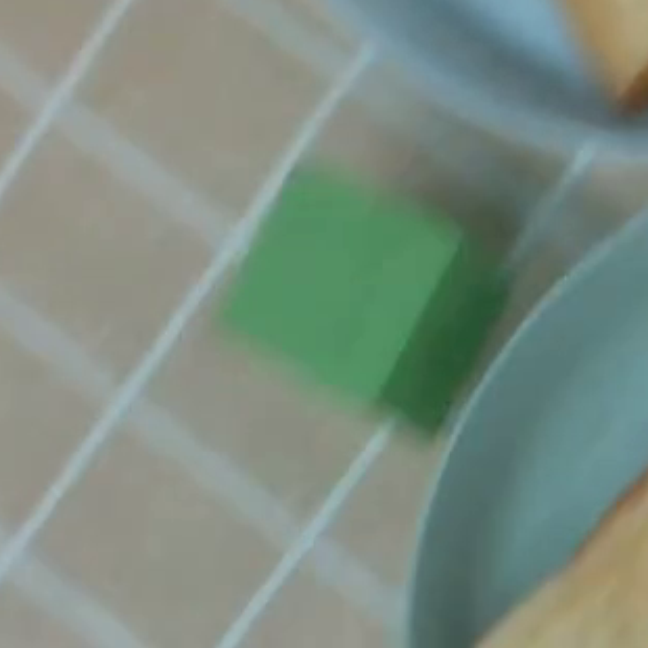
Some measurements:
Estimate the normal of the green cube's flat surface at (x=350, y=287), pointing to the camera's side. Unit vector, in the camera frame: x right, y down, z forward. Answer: [-0.35, -0.22, -0.91]
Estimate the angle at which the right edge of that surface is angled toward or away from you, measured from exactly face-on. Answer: Toward me by 20°.
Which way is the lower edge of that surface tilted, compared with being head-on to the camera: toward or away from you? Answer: Toward me.
